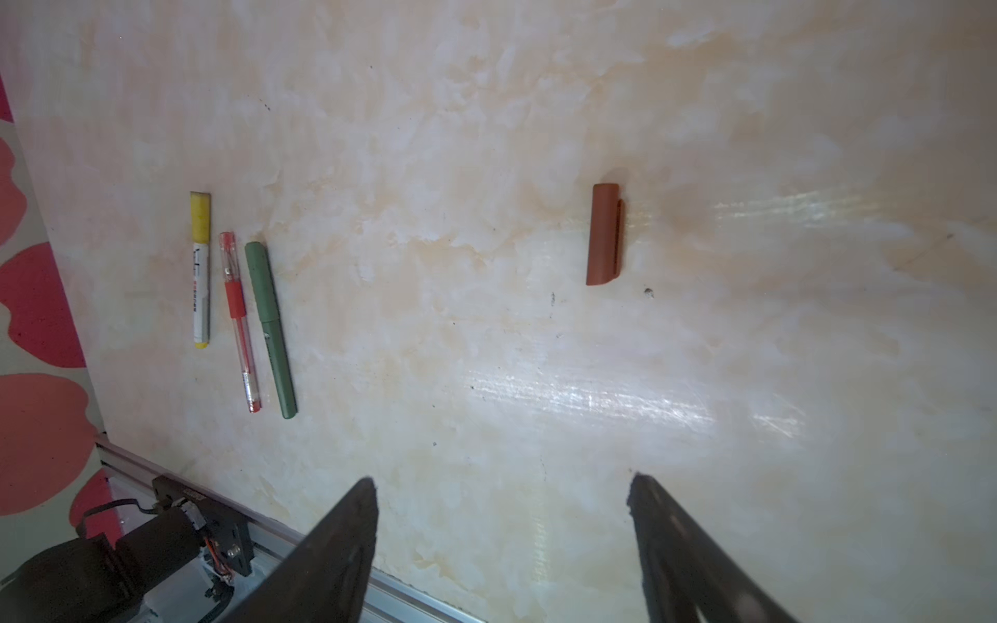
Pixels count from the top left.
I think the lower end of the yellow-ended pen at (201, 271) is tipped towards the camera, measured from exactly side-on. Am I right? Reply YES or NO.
NO
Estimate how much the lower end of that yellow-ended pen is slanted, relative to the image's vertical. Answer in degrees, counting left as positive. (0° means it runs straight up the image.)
0
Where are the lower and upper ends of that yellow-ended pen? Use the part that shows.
(201, 348) and (200, 192)
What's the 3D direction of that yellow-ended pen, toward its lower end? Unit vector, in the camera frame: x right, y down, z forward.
(-0.29, 0.88, 0.39)
